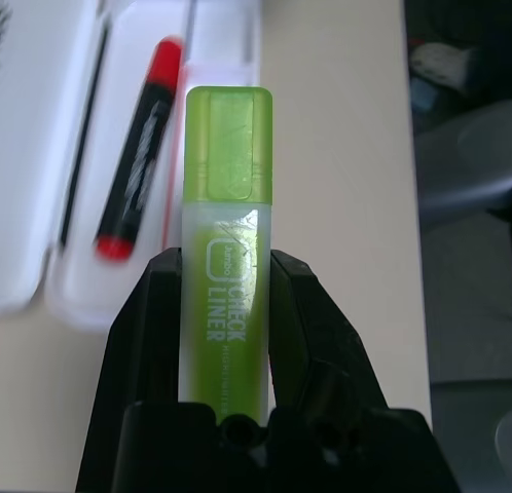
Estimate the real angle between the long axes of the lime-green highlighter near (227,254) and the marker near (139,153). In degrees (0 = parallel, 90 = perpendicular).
13 degrees
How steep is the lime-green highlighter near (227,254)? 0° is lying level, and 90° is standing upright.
11 degrees
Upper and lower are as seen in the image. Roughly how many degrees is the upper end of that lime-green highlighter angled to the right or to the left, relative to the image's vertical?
To the right by 4 degrees
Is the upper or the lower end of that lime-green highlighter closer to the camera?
The lower end
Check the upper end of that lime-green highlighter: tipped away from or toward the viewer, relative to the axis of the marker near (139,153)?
Toward the viewer
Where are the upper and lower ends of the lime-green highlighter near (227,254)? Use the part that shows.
(237,87) and (217,421)
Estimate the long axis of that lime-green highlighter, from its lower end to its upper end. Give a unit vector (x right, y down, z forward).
[0.05, -0.99, 0.14]
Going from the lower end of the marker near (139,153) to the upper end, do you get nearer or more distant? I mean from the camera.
More distant
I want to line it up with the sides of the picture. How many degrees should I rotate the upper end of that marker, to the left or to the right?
Turn it to the left by 16 degrees
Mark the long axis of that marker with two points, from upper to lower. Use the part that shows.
(173,37) and (109,260)
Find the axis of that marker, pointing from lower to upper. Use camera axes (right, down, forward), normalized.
[0.15, -0.93, 0.34]
